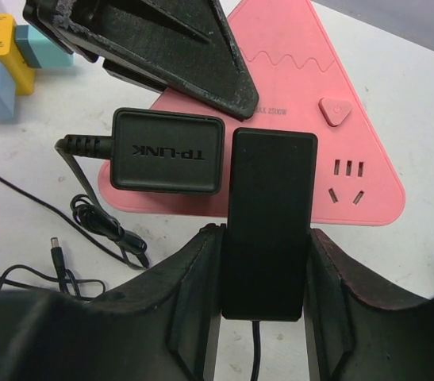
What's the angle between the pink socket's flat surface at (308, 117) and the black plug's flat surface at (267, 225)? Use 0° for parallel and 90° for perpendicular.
9°.
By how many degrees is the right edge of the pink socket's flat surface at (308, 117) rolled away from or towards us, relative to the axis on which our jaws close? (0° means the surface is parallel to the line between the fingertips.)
Away by 10°.
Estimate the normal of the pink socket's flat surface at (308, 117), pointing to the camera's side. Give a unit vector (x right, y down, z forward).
x=0.03, y=0.06, z=-1.00
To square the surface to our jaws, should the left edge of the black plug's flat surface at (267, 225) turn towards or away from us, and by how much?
Turn it away from us by 2°.
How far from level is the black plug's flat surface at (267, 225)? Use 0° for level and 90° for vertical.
38°.
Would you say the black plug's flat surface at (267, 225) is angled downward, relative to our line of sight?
Yes.
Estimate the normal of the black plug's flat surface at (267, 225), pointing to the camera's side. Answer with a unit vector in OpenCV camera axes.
x=-0.11, y=0.12, z=-0.99
